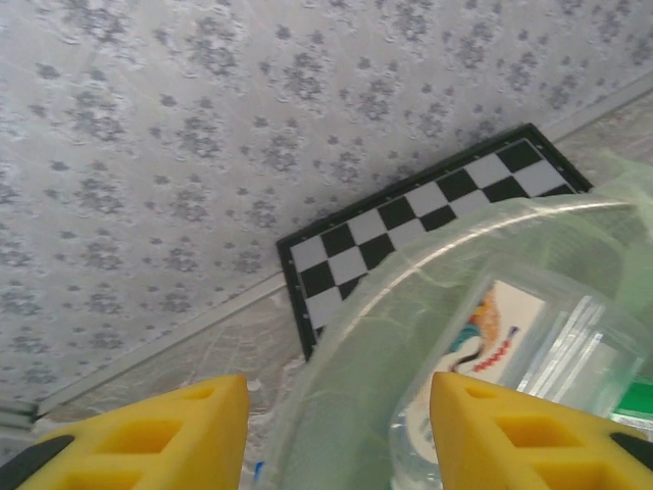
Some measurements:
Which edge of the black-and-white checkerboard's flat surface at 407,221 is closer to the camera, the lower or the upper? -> Lower
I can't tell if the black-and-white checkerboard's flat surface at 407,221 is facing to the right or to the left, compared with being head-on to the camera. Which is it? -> Left
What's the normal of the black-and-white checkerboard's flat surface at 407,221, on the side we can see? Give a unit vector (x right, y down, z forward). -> [-0.34, -0.50, -0.80]
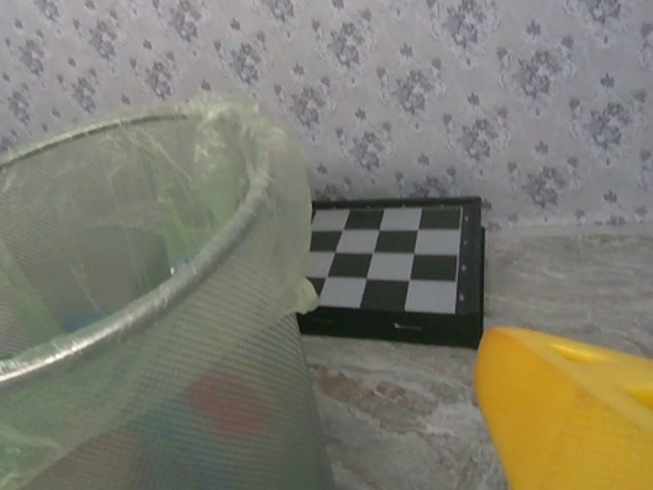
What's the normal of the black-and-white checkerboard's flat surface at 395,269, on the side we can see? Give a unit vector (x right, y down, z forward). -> [-0.19, -0.79, -0.58]
